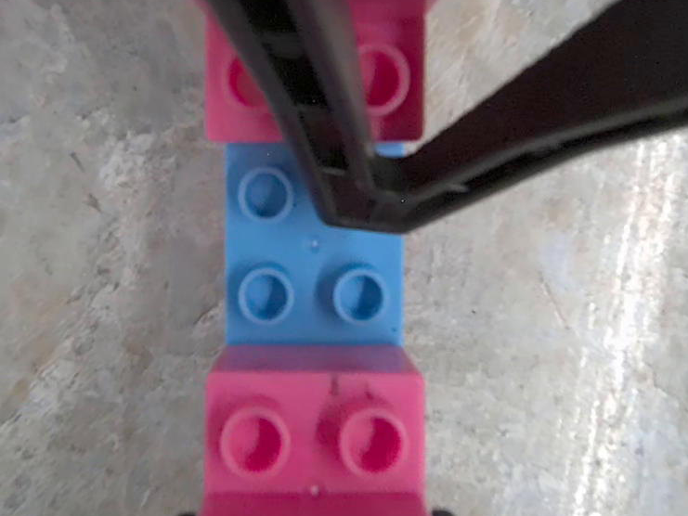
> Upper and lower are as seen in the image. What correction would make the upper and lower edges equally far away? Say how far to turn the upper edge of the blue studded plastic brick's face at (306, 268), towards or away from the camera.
turn it 3° away from the camera
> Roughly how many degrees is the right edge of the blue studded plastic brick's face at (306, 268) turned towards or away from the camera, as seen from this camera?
3° towards
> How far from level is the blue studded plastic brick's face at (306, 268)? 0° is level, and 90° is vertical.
3°
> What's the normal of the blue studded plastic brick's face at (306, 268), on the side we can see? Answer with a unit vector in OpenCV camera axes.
[0.00, 0.04, -1.00]
